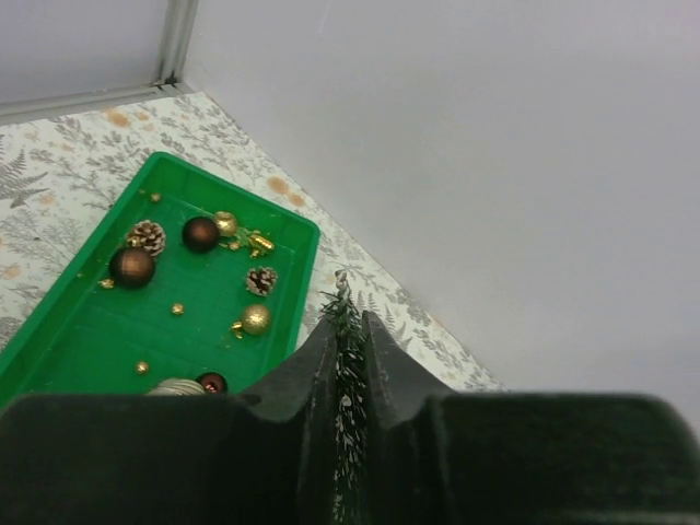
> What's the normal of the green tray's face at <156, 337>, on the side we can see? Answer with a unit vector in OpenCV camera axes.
[0.47, -0.57, -0.67]
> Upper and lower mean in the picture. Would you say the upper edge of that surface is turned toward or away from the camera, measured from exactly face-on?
away from the camera
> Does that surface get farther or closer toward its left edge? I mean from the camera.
closer
